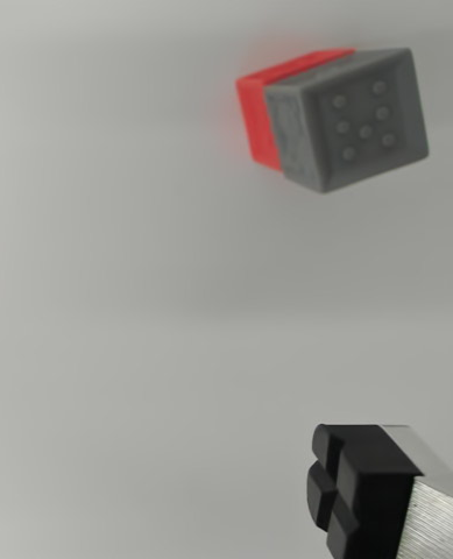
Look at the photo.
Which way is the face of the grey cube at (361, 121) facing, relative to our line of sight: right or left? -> right
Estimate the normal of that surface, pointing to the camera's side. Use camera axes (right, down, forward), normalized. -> [0.26, 0.30, -0.92]
